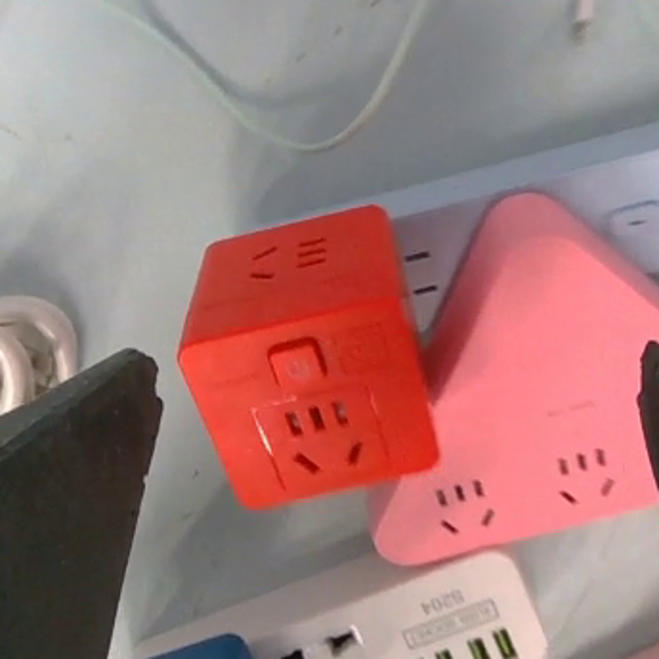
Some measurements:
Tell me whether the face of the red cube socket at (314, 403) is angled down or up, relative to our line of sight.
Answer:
down
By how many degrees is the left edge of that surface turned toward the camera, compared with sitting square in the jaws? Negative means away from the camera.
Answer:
3
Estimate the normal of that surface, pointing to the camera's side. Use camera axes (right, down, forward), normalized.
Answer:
(-0.02, 0.52, -0.86)
